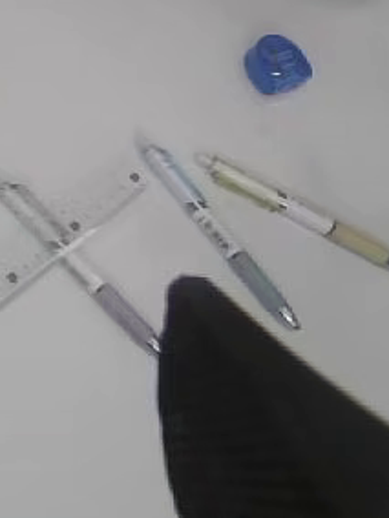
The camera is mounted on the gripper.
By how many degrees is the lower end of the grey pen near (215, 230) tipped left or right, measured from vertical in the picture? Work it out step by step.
Ends: lower (295, 329); upper (141, 138)
Result: right by 39°
